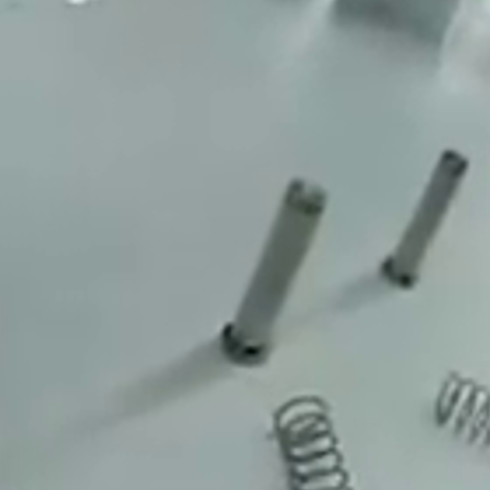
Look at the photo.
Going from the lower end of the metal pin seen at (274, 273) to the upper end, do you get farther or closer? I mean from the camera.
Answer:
Closer.
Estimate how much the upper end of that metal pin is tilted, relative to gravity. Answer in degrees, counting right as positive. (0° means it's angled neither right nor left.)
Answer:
0
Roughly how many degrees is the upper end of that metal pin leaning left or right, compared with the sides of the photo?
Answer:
Right by 23 degrees.
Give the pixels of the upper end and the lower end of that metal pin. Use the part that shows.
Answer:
(311, 184) and (236, 362)
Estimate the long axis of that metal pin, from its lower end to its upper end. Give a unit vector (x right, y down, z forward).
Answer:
x=0.31, y=-0.81, z=-0.50
